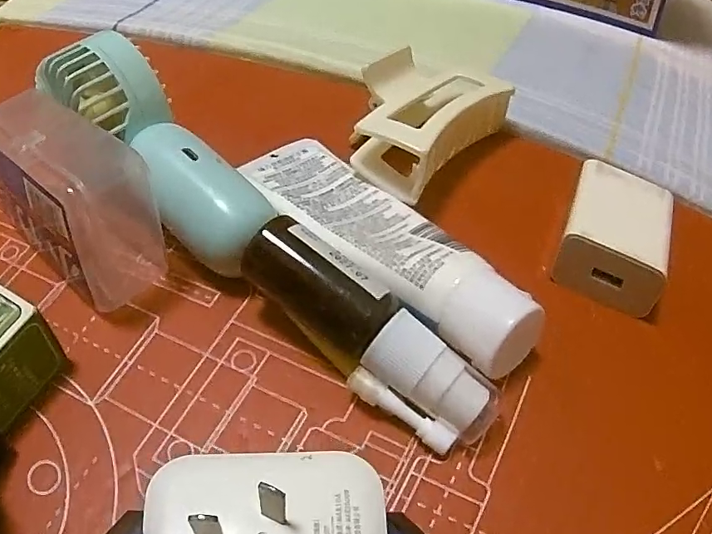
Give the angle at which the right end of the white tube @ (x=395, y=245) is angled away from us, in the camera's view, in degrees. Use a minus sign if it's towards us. -45
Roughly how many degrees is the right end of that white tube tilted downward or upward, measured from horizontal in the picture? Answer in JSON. {"direction": "down", "degrees": 38}
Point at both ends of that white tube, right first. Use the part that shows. (x=528, y=354) and (x=257, y=144)
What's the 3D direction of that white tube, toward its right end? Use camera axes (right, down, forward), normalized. x=0.56, y=0.48, z=-0.68
